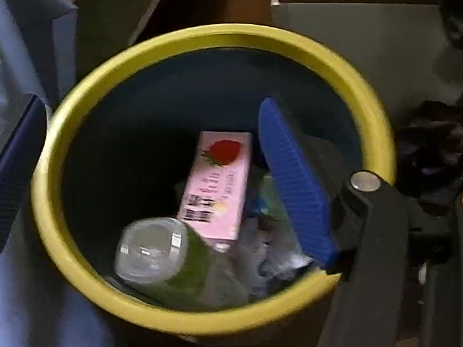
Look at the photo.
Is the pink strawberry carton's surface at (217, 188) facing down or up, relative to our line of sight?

up

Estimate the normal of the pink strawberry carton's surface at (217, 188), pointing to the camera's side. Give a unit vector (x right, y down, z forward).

[-0.04, -0.59, -0.81]

